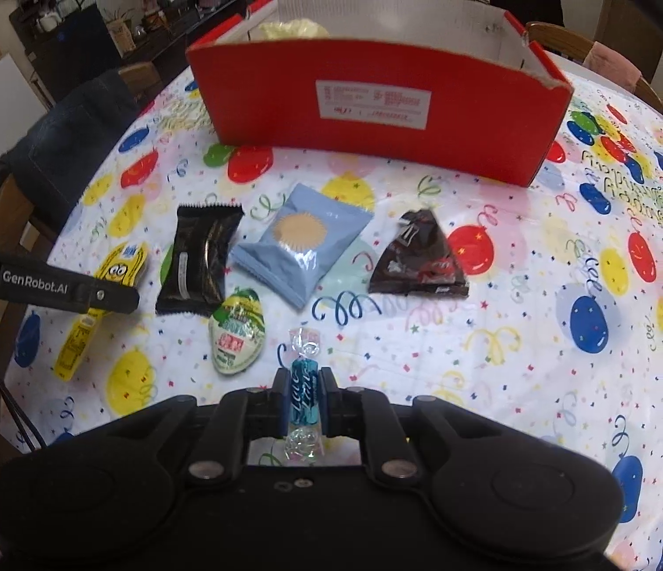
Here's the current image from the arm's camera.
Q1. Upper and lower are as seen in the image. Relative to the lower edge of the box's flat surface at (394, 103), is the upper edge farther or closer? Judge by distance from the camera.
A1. closer

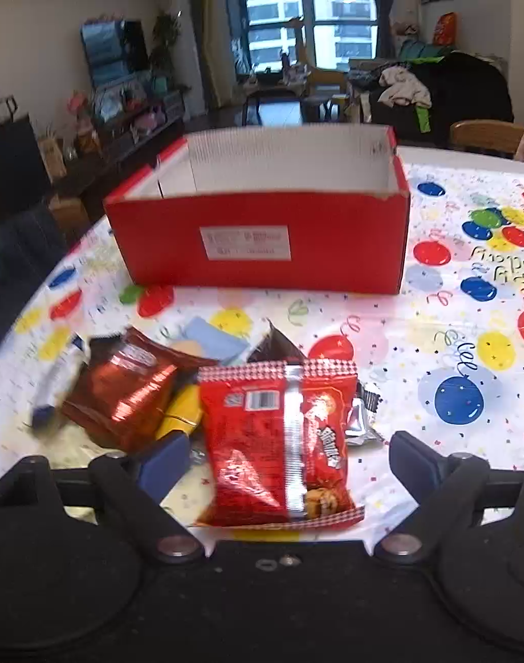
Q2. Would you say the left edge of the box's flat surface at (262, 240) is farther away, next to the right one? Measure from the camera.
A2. yes

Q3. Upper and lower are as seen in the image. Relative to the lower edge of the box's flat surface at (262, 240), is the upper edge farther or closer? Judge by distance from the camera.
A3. closer

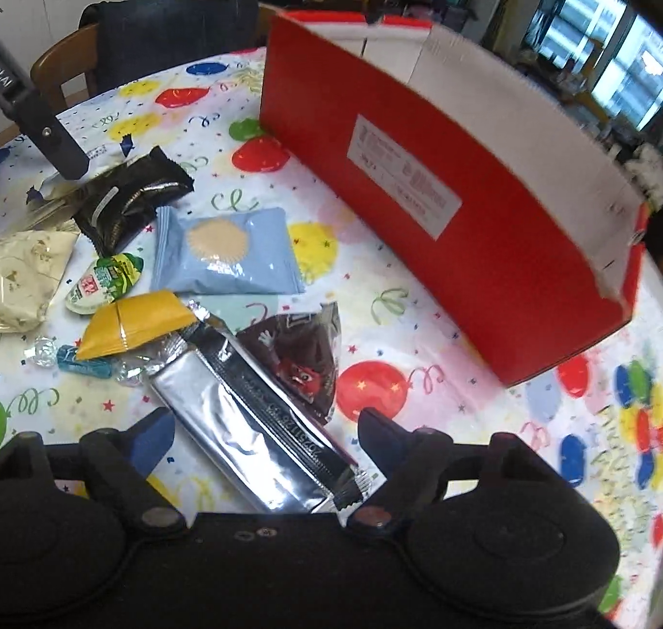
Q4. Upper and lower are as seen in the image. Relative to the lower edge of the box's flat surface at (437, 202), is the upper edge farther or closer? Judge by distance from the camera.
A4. closer

